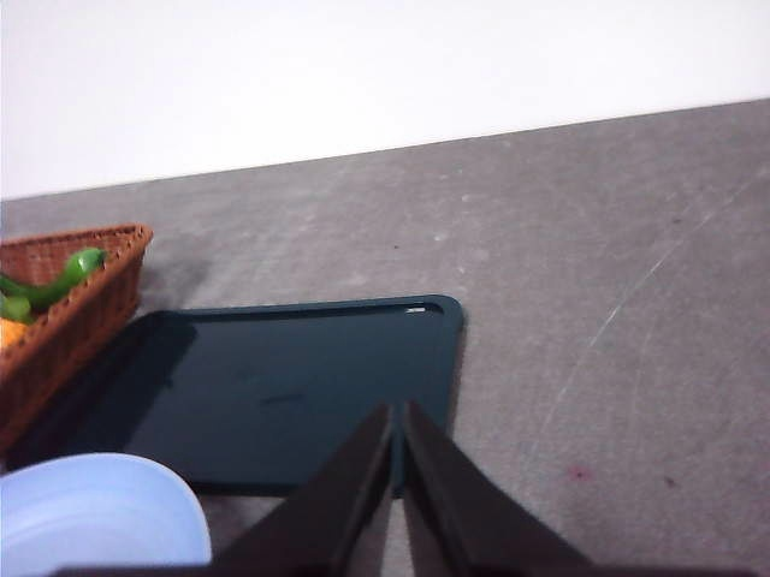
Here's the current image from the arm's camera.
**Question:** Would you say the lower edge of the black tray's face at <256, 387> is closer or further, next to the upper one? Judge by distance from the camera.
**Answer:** Closer.

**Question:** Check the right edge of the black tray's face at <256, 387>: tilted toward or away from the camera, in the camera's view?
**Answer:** Toward the camera.

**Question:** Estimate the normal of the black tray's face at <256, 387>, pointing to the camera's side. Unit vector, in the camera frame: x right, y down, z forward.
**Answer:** x=-0.21, y=-0.83, z=-0.52

